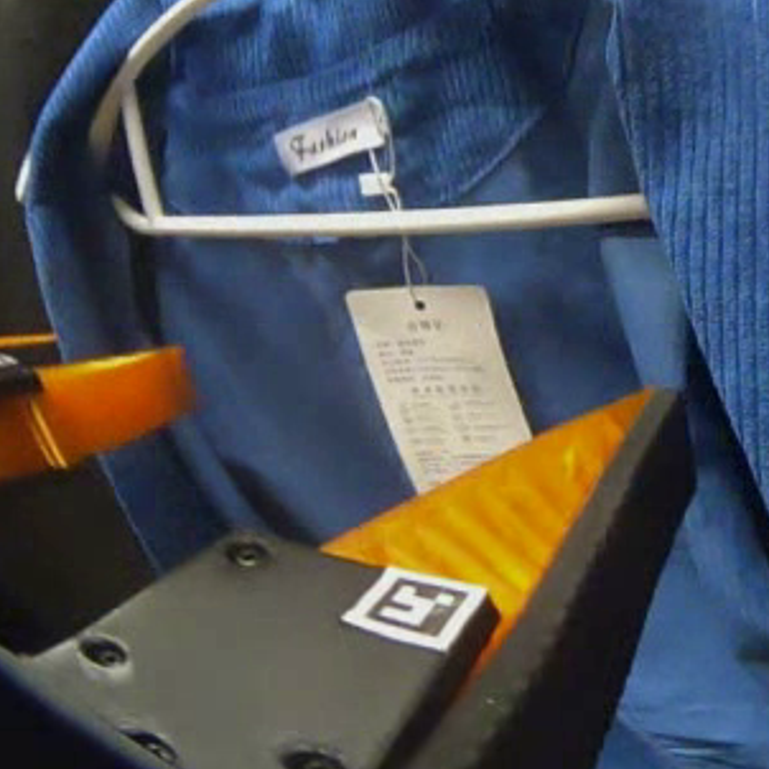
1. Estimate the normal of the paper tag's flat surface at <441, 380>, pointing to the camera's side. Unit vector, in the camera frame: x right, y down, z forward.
x=-0.39, y=0.38, z=-0.84
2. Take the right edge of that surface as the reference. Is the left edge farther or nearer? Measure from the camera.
farther
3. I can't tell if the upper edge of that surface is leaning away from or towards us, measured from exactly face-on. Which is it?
towards us
